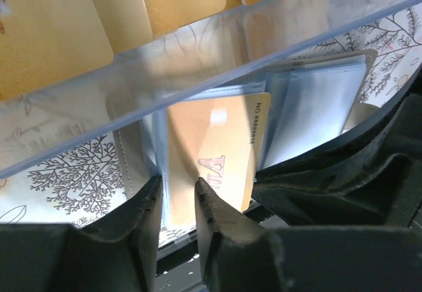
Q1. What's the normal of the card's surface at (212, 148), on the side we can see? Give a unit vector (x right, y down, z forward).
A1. [0.38, 0.51, -0.77]

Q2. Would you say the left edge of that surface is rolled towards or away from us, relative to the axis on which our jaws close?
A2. Towards.

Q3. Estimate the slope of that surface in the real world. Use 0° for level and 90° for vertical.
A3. 4°.

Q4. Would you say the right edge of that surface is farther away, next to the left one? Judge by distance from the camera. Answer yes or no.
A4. Yes.

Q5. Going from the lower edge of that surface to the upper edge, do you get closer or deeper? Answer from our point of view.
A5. Closer.

